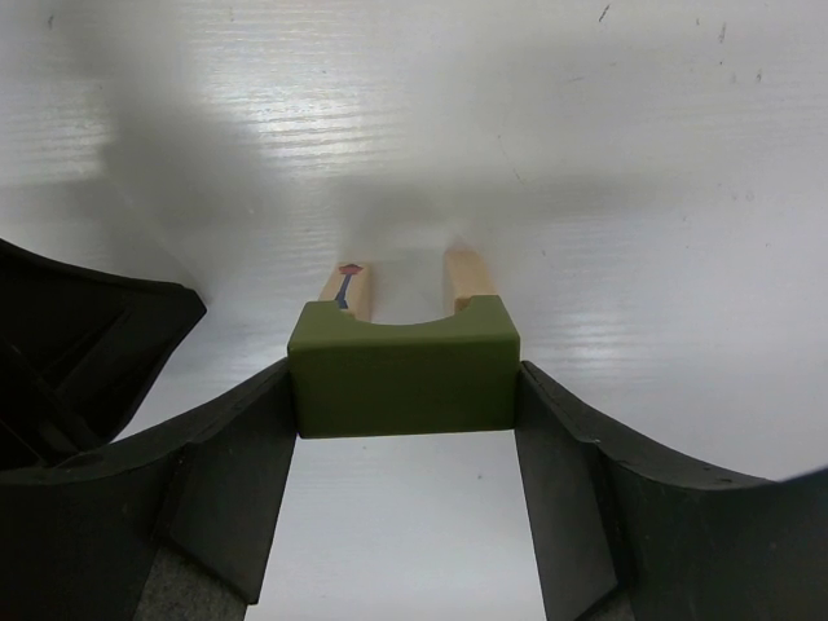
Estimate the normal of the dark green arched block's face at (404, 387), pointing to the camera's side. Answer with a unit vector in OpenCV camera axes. (0.02, 0.33, -0.94)
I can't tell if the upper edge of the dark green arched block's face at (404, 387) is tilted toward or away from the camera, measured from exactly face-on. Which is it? toward
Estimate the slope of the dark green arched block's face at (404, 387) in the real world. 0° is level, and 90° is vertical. 1 degree
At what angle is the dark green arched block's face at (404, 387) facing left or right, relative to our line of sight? 0 degrees
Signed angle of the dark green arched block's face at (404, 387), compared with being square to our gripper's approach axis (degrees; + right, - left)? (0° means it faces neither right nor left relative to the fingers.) 4
